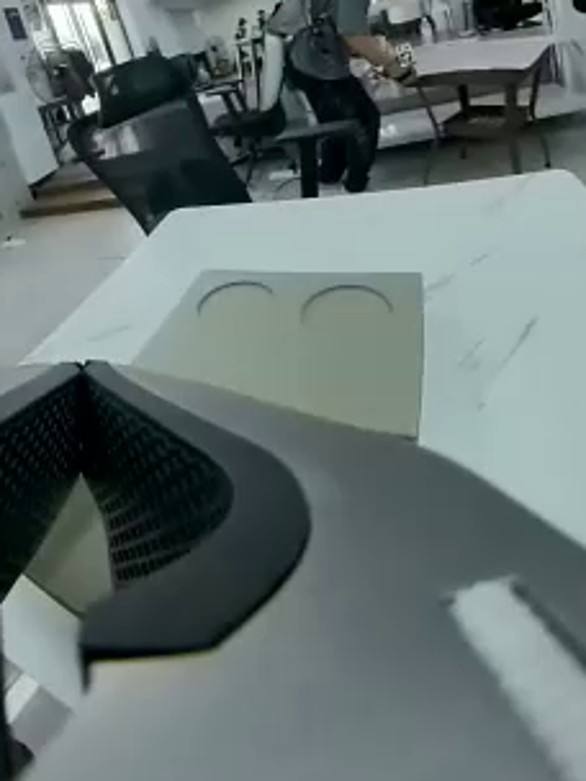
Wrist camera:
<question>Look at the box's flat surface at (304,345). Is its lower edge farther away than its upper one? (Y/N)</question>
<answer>N</answer>
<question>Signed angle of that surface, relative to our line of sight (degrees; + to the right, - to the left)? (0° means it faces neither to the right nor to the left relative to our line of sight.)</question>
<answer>-7</answer>
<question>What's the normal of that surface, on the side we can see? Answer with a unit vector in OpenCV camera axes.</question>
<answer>x=-0.08, y=-0.65, z=-0.75</answer>
